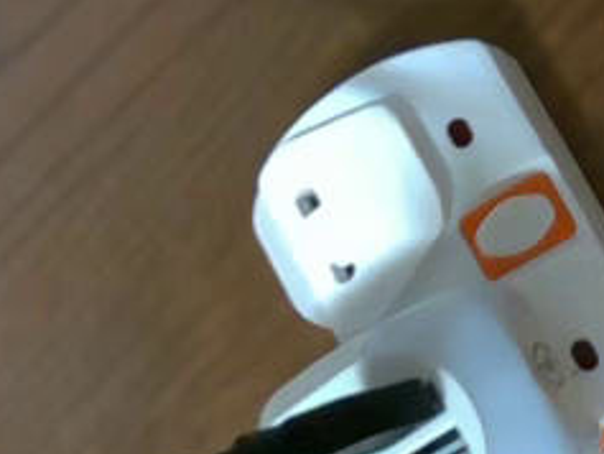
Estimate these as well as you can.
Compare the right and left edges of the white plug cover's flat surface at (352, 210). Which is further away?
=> Left
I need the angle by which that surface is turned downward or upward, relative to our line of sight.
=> 0°
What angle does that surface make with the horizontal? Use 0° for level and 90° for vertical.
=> 3°
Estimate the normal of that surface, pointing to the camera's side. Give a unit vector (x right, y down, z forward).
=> (-0.65, 0.02, -0.76)
